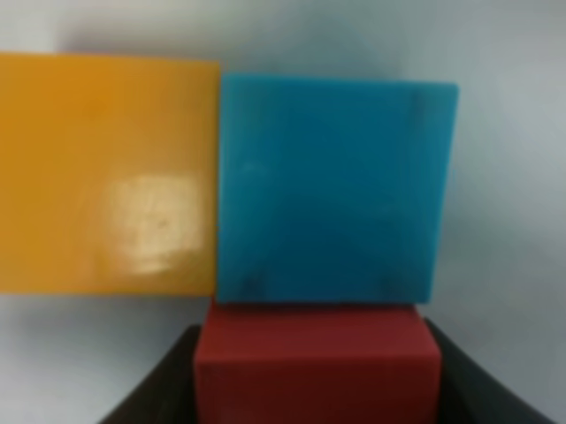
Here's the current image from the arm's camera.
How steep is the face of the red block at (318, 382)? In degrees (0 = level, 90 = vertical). 5°
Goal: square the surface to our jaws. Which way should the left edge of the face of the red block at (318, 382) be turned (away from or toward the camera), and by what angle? turn it away from the camera by 1°
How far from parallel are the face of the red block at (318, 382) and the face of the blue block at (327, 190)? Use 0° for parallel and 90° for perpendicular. 4°
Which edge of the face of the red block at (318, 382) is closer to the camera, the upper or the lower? upper
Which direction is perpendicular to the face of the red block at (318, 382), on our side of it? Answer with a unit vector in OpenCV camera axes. (0.04, 0.27, -0.96)
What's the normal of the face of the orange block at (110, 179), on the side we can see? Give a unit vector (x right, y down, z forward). (0.07, 0.15, -0.99)
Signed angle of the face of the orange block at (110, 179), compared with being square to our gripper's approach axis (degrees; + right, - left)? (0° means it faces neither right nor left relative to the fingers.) 3
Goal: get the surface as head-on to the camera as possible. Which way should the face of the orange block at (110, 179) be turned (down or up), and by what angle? turn it up by 6°
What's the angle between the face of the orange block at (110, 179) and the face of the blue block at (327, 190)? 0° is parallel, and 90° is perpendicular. 3°
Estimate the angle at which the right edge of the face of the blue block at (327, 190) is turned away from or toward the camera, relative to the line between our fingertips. away by 2°
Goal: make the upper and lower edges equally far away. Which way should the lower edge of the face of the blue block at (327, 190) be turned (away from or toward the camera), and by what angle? turn it toward the camera by 9°
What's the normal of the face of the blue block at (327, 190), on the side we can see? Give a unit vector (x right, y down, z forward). (0.06, 0.20, -0.98)
